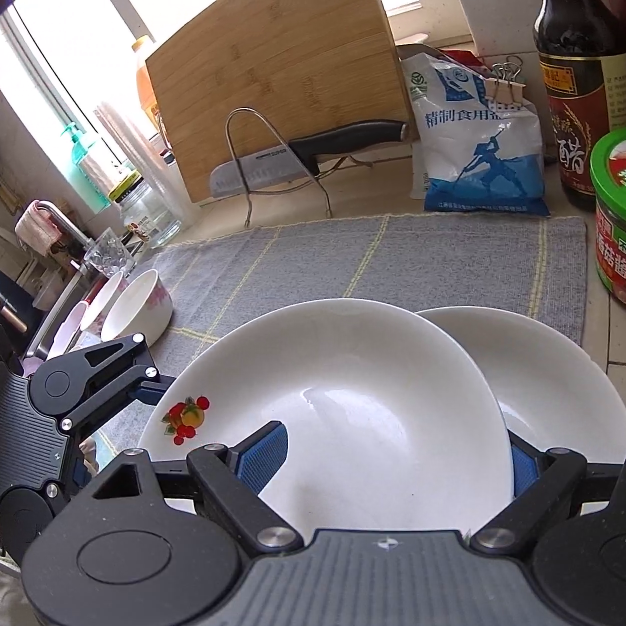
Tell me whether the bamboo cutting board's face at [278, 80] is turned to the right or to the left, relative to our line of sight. left
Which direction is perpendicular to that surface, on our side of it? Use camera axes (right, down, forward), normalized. x=-0.53, y=0.55, z=-0.65
